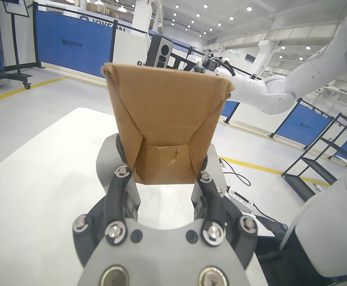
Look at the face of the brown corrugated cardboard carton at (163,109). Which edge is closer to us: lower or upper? The upper edge.
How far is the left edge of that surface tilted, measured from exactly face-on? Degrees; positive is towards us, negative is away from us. 0
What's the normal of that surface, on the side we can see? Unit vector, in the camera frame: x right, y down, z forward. (0.07, 0.58, -0.81)
